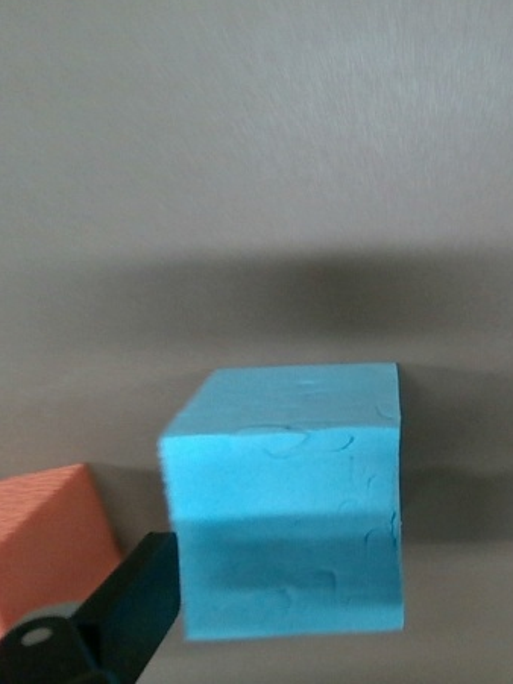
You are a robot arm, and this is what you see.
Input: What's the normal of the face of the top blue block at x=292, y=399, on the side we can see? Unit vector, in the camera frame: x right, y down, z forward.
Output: x=-0.08, y=-0.97, z=-0.22
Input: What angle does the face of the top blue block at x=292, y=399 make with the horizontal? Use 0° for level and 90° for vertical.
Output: 89 degrees
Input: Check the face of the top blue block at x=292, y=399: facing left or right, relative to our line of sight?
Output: left
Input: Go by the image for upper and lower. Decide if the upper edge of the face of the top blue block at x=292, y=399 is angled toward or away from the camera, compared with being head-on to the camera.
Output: away
